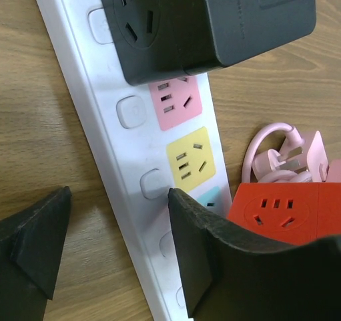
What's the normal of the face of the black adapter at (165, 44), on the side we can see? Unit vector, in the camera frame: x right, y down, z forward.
(-0.76, 0.40, -0.52)
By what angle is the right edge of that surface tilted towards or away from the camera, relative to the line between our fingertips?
towards by 56°
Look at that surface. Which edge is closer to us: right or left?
right
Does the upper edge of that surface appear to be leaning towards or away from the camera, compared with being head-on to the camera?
towards
